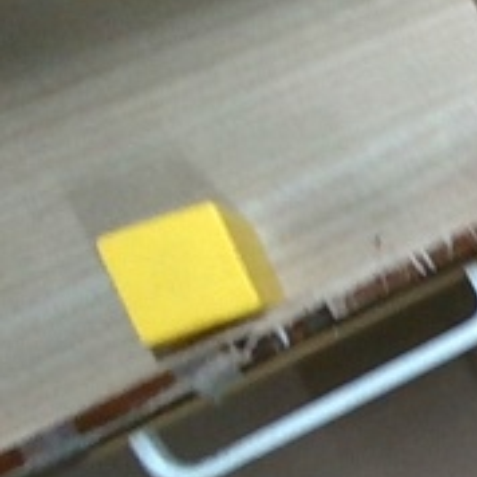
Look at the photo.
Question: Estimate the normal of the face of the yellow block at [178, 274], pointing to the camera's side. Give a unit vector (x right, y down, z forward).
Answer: [-0.24, -0.27, -0.93]

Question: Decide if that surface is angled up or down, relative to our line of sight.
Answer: Up.

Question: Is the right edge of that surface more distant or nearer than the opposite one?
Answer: Nearer.

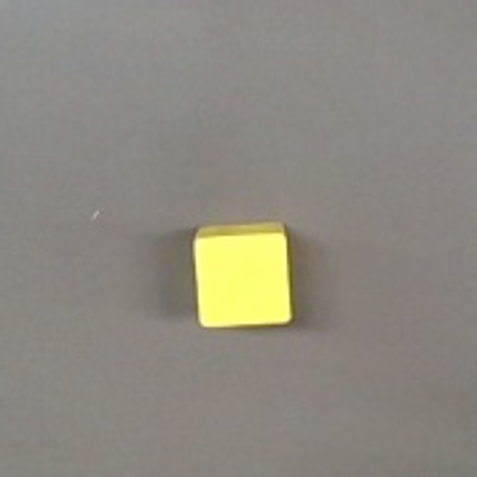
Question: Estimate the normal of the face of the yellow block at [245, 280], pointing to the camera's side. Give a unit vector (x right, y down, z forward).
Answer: [-0.03, 0.13, -0.99]

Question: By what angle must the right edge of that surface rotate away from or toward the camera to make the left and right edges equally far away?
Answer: Turn it 1° away from the camera.

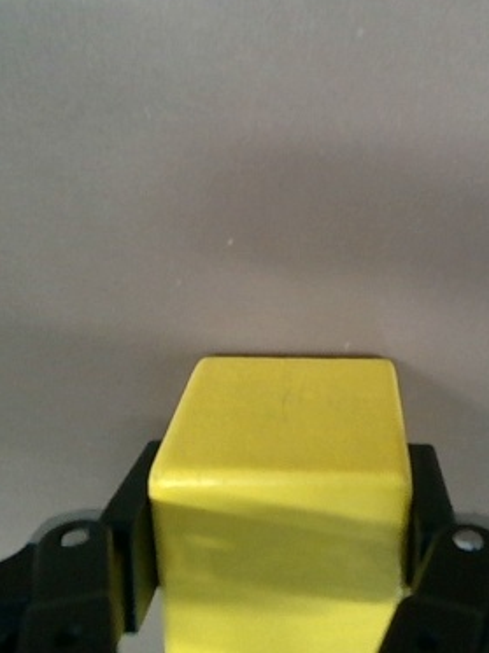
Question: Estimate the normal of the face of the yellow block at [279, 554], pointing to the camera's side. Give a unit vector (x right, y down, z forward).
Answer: [-0.10, 0.39, -0.92]

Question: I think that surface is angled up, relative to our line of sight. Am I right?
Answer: Nope.

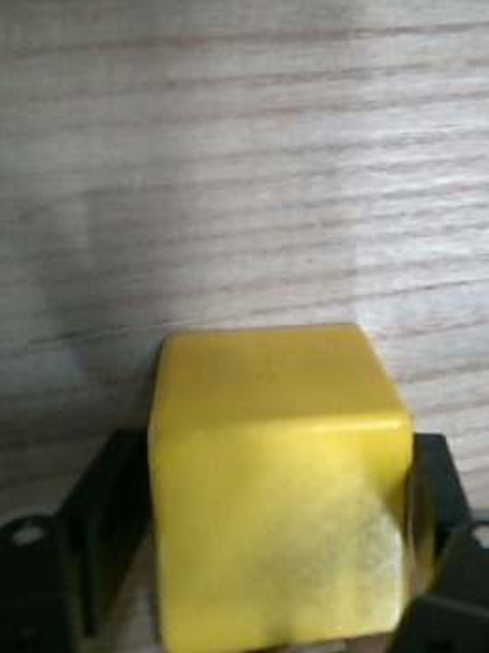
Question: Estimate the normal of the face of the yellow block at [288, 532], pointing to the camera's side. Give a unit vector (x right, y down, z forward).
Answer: [0.03, 0.36, -0.93]

